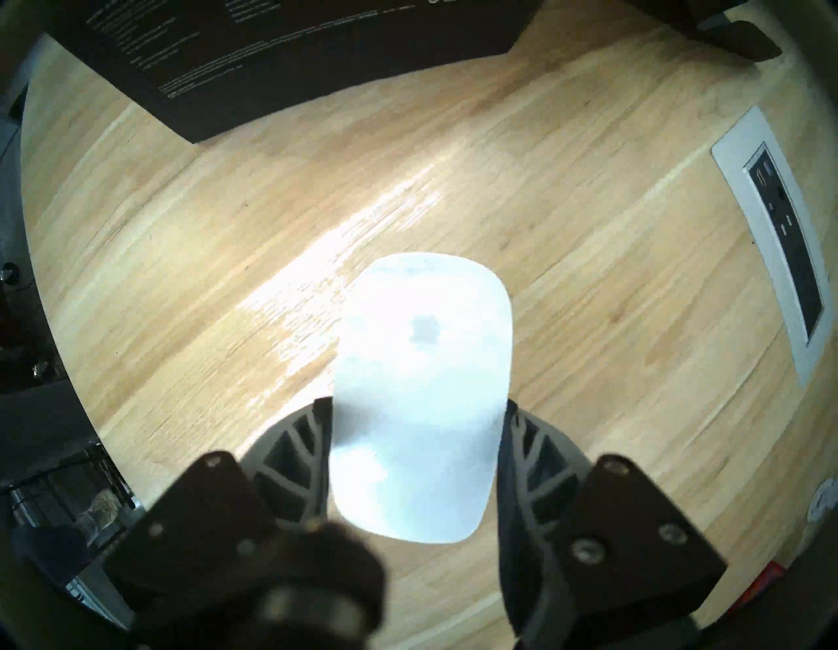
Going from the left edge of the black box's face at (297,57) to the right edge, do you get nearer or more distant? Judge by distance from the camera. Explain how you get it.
Normal (right, down, forward): [0.30, 0.95, 0.11]
Result: more distant

